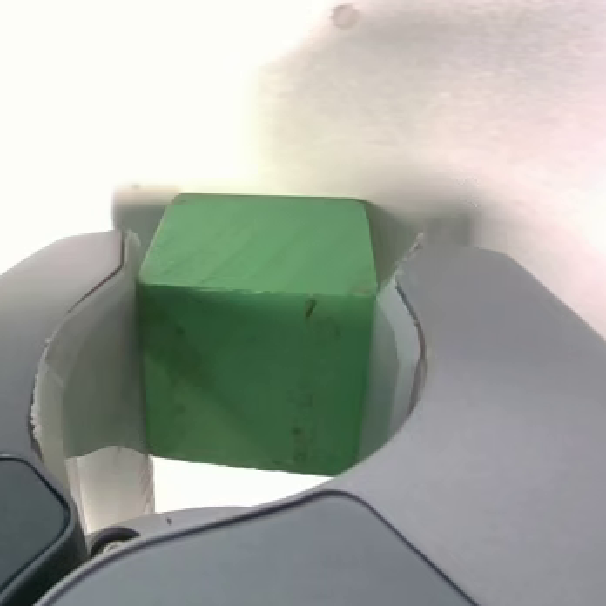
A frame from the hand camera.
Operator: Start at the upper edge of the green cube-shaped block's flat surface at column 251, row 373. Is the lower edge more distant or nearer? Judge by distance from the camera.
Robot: More distant.
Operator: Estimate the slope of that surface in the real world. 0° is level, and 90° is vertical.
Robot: 6 degrees.
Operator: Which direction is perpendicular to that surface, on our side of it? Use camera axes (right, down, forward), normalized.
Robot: x=-0.04, y=0.44, z=-0.90
